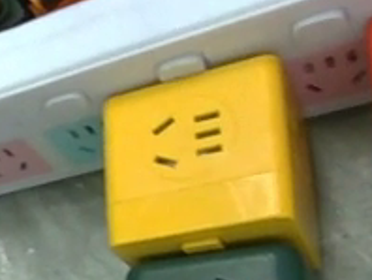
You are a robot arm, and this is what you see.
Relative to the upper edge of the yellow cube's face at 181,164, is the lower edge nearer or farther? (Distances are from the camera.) Nearer.
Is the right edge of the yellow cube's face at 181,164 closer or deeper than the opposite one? Closer.
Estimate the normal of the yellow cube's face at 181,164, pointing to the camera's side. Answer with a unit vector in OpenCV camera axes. [-0.27, -0.41, -0.87]
